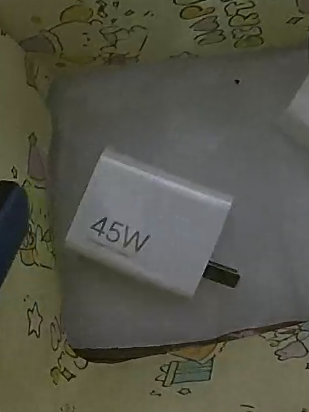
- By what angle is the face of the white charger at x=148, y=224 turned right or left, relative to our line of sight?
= 5° left
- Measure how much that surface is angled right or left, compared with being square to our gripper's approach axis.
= 4° left
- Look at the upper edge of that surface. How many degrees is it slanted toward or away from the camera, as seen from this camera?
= 4° toward
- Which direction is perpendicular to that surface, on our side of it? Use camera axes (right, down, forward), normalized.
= [-0.08, 0.02, -1.00]
